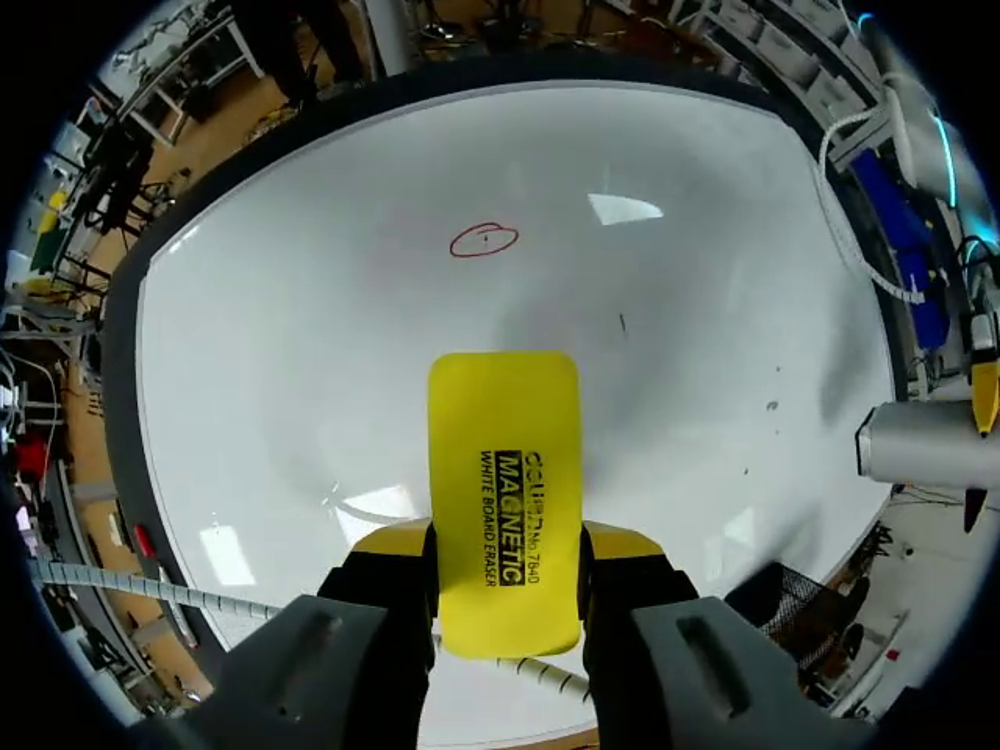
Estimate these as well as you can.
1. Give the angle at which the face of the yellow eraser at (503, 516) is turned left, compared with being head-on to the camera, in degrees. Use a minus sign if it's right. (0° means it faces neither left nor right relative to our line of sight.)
0
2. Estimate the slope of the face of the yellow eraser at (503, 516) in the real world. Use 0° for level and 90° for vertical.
9 deg
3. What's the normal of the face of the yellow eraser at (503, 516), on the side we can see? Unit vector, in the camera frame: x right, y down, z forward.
x=-0.01, y=-0.24, z=-0.97
